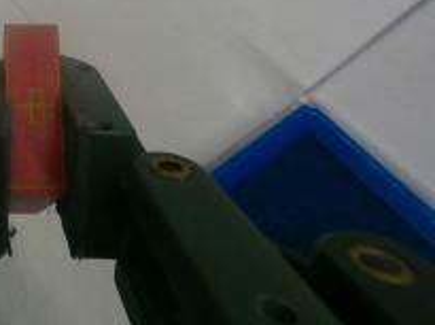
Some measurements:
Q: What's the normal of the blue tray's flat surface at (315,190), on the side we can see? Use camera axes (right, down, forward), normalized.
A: [0.35, -0.32, -0.88]
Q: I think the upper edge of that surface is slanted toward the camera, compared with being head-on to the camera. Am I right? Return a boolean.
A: False
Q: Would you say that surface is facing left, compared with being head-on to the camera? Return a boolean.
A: False
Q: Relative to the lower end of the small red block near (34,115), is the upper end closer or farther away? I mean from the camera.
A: Farther away.
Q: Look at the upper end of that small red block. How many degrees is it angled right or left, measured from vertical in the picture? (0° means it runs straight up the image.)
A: Left by 2°.
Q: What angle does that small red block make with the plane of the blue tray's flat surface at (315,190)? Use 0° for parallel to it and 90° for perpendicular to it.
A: 5°.
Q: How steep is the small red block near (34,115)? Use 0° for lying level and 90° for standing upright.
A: 7°.
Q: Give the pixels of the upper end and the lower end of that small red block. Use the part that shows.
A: (32,23) and (37,211)
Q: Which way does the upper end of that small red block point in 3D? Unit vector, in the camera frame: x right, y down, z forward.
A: [-0.13, -0.97, 0.20]
